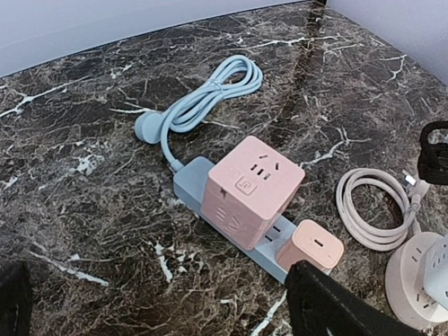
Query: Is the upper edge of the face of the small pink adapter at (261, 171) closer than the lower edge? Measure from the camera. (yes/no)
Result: no
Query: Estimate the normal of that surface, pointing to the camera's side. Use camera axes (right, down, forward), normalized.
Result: [0.15, -0.59, -0.79]
